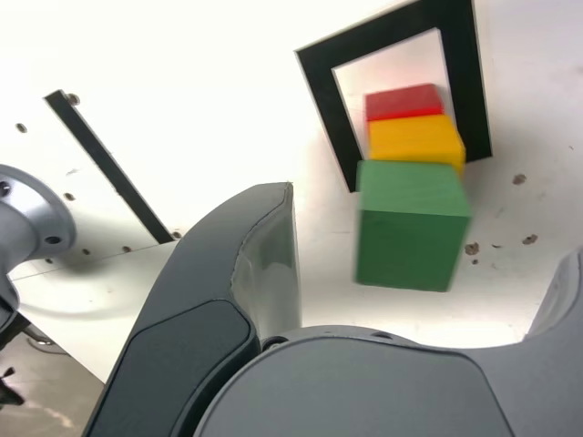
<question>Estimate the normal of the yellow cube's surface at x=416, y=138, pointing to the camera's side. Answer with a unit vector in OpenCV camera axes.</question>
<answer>[-0.20, -0.78, -0.59]</answer>
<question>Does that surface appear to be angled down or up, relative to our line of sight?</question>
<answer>up</answer>
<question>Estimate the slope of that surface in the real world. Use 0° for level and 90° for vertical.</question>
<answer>88 degrees</answer>
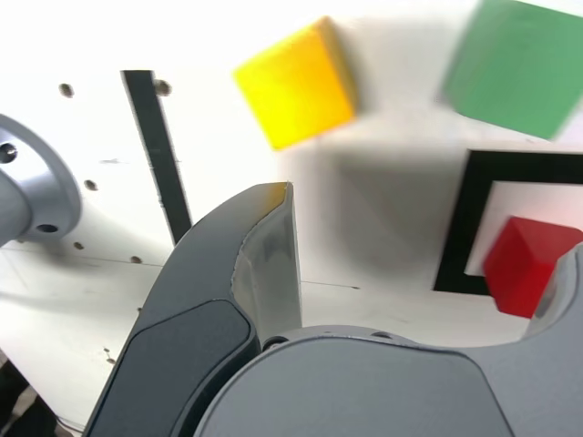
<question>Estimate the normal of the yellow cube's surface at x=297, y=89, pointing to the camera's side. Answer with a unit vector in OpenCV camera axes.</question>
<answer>[-0.16, 0.57, -0.81]</answer>
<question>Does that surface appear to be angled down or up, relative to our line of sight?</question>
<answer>down</answer>
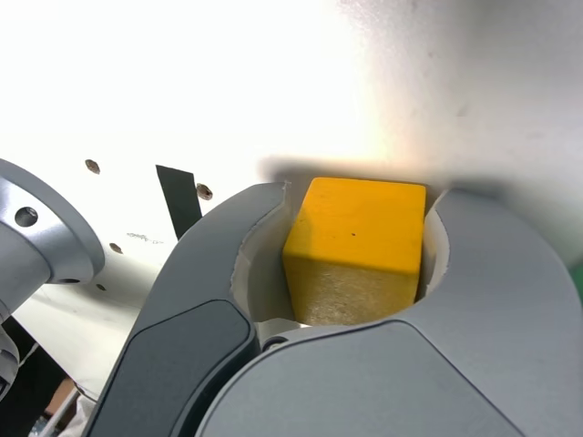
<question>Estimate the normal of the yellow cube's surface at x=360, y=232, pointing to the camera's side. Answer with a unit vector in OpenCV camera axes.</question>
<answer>[-0.13, -0.70, -0.70]</answer>
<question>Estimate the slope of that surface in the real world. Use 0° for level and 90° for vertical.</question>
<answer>85 degrees</answer>
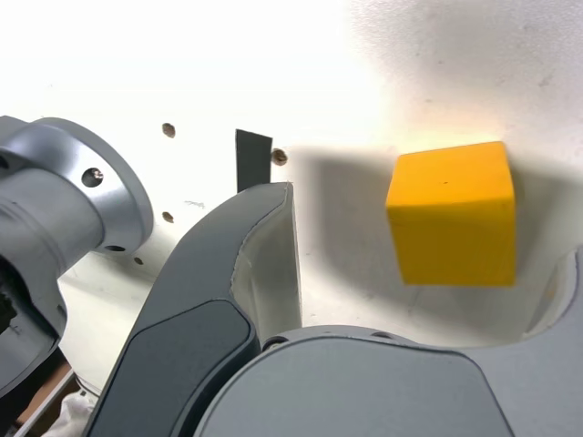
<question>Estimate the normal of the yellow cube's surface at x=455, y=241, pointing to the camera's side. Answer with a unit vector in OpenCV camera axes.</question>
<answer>[-0.34, 0.58, -0.74]</answer>
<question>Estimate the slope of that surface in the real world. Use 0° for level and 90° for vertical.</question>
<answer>0 degrees</answer>
